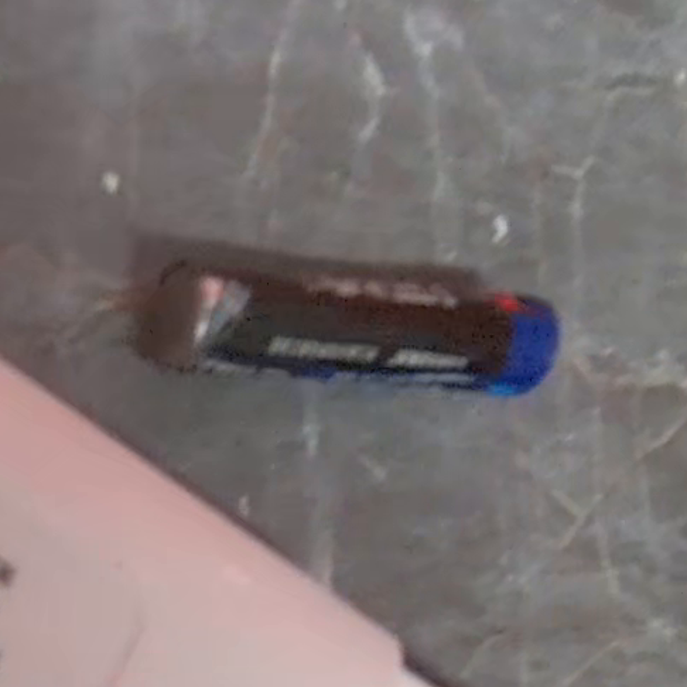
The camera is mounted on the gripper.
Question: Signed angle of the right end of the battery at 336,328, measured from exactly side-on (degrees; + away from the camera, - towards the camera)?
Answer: 29

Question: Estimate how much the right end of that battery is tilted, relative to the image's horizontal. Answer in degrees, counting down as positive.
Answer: 6

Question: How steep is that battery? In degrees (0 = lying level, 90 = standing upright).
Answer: 7°.

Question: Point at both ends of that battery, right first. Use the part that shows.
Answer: 556,352 and 142,307

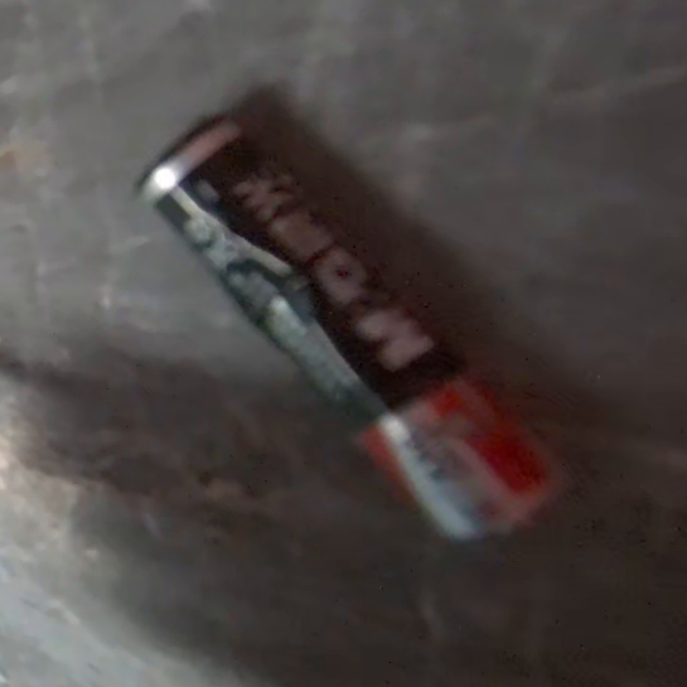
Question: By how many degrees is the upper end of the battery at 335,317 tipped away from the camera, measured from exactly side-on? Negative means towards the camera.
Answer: -1

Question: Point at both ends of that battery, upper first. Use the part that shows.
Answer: 178,143 and 522,525

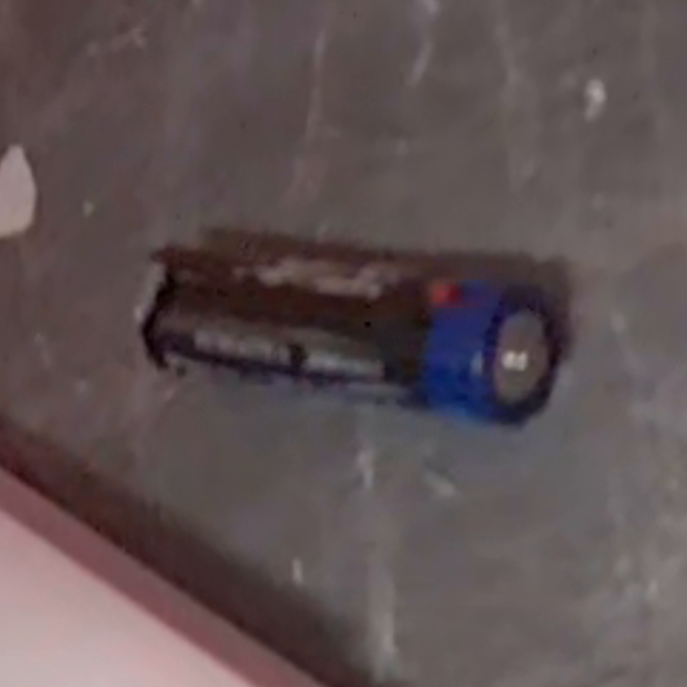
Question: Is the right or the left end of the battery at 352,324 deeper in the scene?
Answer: Left.

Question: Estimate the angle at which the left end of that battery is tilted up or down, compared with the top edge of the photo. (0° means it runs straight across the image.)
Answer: 11° up.

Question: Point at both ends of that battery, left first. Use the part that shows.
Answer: 145,284 and 558,363

